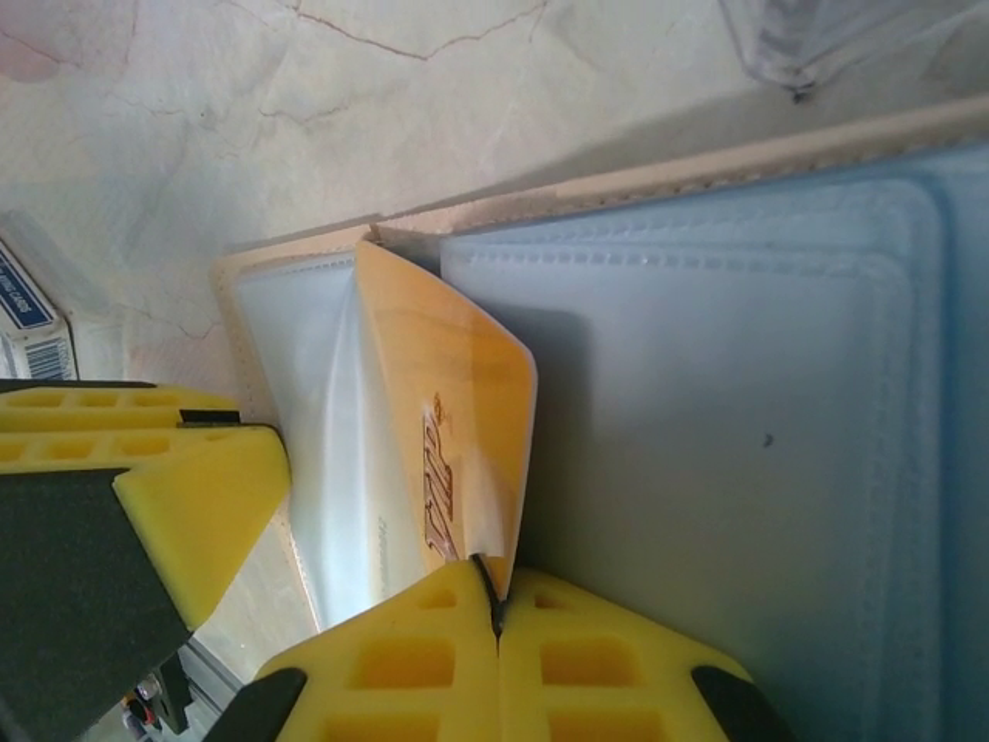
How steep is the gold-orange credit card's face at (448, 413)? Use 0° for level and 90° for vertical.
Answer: 11°
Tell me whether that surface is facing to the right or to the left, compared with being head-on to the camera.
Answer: to the left
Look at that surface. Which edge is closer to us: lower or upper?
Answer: the upper edge
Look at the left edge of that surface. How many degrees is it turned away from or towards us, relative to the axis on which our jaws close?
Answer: away from us by 49°
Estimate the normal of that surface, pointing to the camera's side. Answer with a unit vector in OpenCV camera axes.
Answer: (-0.75, 0.19, -0.63)
